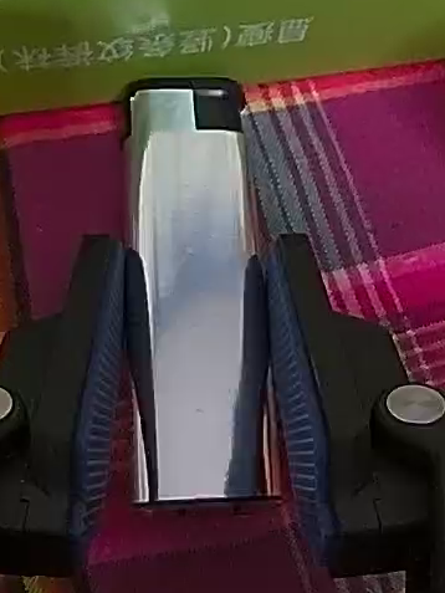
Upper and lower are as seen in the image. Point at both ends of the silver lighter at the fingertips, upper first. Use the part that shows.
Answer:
(183, 76) and (203, 504)
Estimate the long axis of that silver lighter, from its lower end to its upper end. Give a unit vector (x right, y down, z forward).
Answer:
(-0.06, -0.94, 0.32)
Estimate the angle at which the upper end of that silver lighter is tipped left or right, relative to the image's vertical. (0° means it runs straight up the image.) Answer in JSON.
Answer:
{"direction": "left", "degrees": 3}
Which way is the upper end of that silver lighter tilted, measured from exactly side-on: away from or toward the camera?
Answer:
Away.
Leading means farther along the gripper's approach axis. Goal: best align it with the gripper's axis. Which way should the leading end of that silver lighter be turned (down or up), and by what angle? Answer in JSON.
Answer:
{"turn": "down", "degrees": 38}
